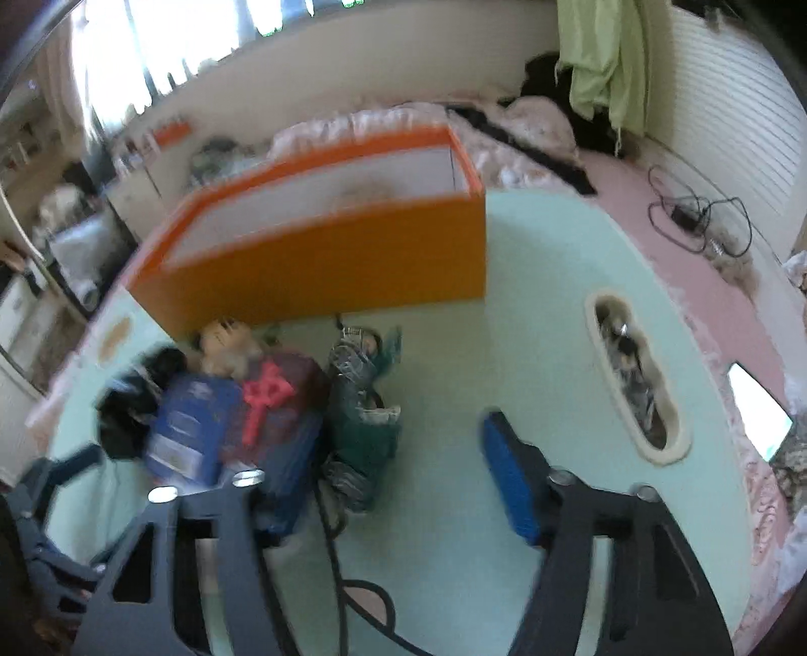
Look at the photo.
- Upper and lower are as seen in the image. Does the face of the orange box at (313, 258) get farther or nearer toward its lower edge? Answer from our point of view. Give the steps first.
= Normal (right, down, forward): (-0.03, 0.80, -0.60)
Result: farther
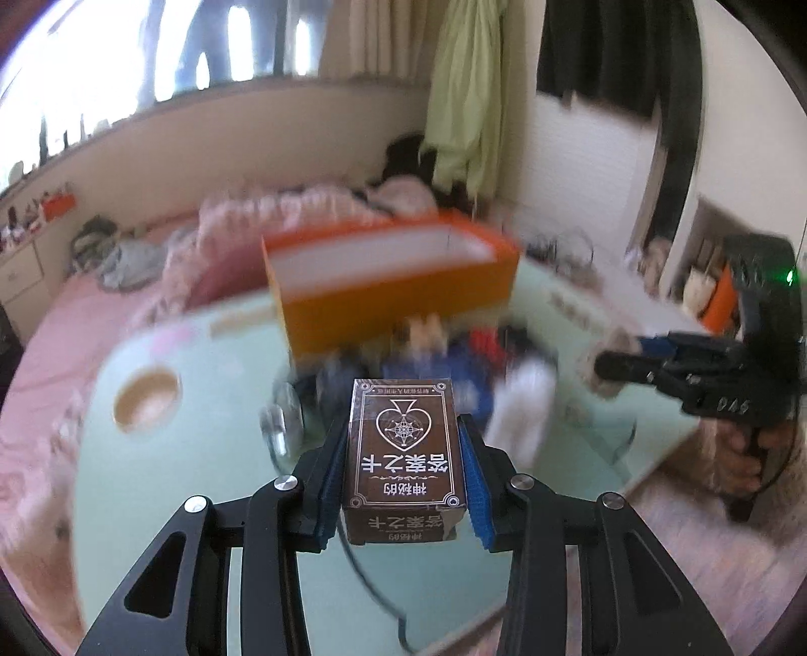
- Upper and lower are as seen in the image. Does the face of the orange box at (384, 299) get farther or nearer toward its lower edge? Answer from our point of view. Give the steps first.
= Normal (right, down, forward): (0.44, 0.59, -0.67)
Result: farther
